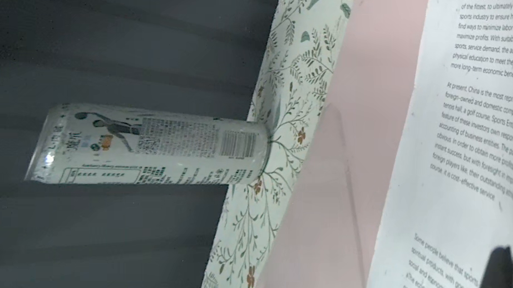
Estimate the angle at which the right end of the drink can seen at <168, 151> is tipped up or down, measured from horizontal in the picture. down by 4°
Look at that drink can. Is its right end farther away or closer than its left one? farther away
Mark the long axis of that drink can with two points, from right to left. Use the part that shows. <267, 158> and <36, 141>
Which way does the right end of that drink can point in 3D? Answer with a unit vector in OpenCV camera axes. (0.94, 0.16, 0.31)
